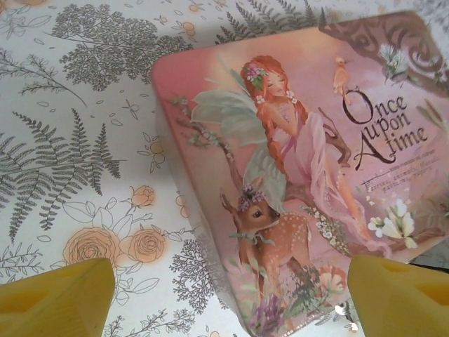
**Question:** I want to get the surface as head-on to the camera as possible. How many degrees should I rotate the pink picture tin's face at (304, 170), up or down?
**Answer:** Turn it 15 degrees down

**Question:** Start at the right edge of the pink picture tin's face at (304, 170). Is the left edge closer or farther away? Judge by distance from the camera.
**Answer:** Closer

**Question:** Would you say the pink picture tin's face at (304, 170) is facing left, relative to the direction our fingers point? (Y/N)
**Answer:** N

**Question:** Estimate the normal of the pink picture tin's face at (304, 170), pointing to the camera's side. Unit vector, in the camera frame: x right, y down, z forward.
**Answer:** (0.24, -0.23, -0.94)

